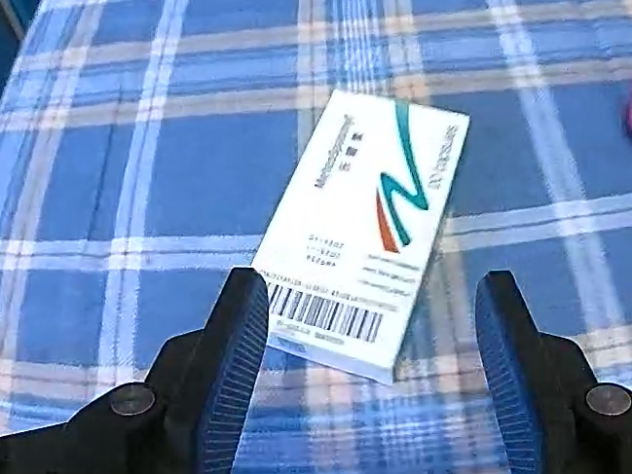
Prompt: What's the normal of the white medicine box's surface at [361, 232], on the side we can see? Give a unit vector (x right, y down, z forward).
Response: (-0.12, -0.45, -0.88)

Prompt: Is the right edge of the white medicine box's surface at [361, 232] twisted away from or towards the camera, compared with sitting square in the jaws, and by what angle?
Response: towards by 3°

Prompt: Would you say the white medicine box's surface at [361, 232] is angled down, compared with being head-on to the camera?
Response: no

